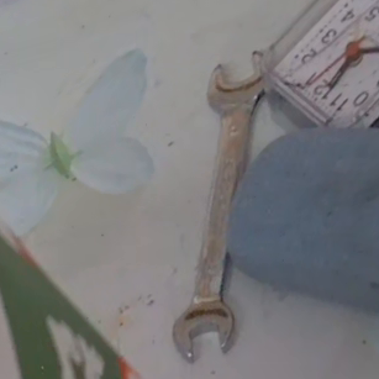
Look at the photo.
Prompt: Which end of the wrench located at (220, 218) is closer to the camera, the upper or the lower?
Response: Lower.

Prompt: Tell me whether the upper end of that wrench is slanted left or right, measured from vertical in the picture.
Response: Right.

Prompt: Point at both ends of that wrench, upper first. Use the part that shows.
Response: (244, 54) and (198, 361)

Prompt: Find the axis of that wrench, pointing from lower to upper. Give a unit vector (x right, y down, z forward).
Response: x=0.10, y=-0.76, z=0.64

